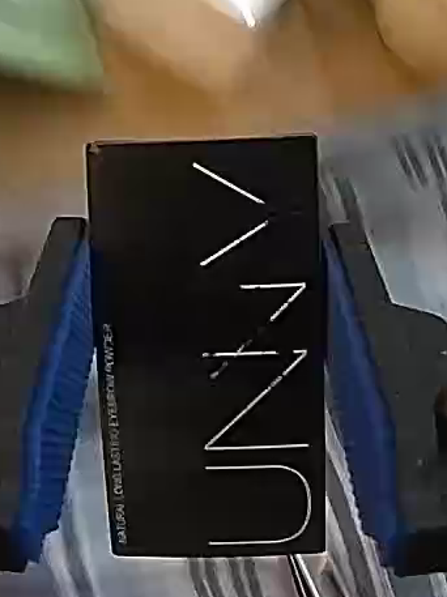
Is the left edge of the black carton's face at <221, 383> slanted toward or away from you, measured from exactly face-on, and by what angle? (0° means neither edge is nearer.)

Away by 1 degree

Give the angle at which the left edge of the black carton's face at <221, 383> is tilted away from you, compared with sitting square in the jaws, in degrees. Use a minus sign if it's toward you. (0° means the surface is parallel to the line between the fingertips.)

2

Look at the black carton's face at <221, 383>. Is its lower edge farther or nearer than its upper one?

Farther

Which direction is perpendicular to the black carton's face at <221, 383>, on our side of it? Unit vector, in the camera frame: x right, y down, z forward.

(-0.01, 0.18, -0.98)

